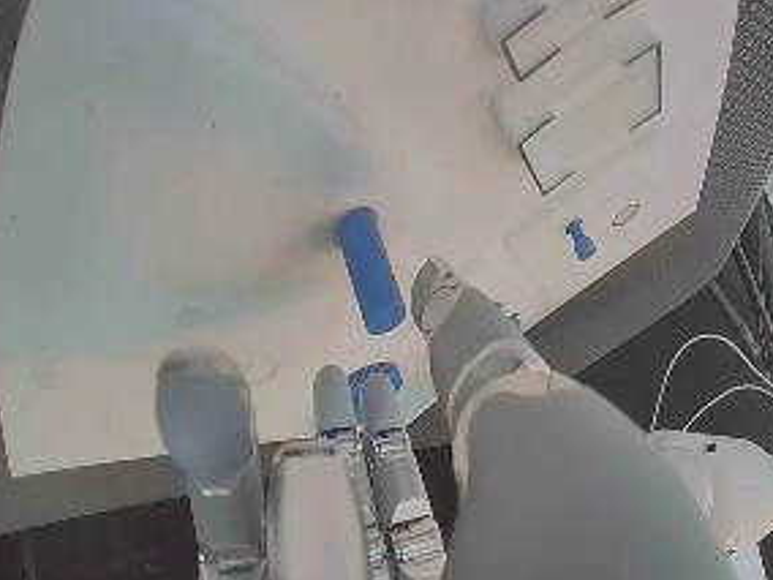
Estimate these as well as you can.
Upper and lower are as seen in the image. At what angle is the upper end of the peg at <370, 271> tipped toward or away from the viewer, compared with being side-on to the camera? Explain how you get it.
Ends: upper <352, 211>; lower <389, 331>
Axis, lower to upper (right, down, forward): [-0.32, -0.79, 0.53]
Result: away by 36 degrees
